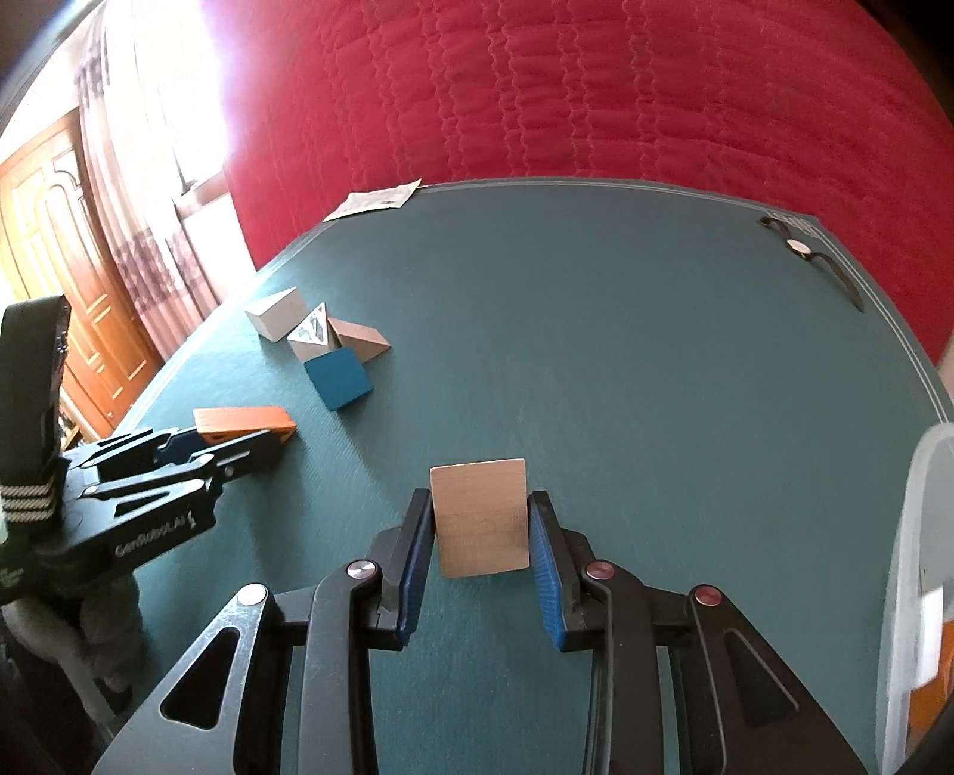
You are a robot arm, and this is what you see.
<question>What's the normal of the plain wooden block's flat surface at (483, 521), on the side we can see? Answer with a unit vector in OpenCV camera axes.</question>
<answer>[0.07, 0.00, -1.00]</answer>
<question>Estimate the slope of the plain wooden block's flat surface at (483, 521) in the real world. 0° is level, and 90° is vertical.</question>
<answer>46 degrees.</answer>
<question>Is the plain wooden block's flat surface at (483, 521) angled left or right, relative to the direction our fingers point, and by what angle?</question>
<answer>4 degrees right.</answer>
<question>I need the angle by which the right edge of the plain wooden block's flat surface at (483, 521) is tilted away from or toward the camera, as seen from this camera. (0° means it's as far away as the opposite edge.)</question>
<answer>5 degrees away.</answer>
